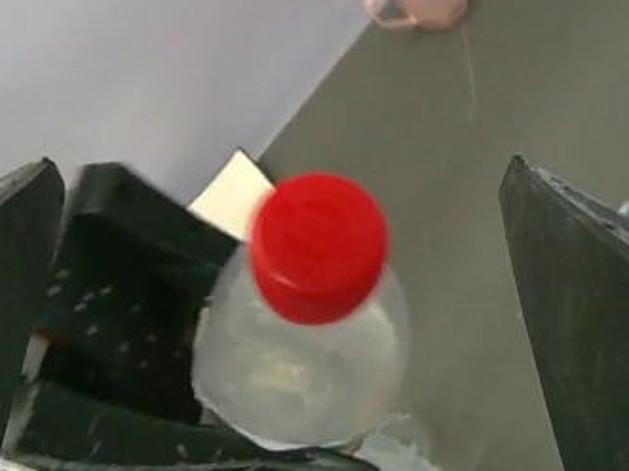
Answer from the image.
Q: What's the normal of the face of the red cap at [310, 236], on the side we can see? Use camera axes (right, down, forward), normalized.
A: [0.00, -0.39, -0.92]
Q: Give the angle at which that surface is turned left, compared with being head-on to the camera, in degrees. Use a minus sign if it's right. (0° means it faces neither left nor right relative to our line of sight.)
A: 0
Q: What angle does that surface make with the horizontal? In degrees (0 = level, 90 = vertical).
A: 34 degrees.
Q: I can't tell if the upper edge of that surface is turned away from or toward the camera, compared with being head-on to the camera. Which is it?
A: Away from the camera.
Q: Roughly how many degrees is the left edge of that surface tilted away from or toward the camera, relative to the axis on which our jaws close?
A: Away from the camera by 2 degrees.
